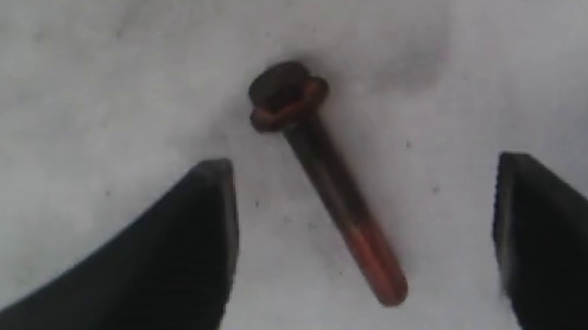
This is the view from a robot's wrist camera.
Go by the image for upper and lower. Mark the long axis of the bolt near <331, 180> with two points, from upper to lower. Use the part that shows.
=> <267, 68> and <401, 303>
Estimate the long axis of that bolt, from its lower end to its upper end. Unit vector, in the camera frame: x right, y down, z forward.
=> [-0.45, -0.74, -0.50]
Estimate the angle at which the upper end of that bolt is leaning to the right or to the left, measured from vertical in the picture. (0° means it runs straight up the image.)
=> To the left by 30 degrees.
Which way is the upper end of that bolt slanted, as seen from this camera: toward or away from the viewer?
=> Toward the viewer.
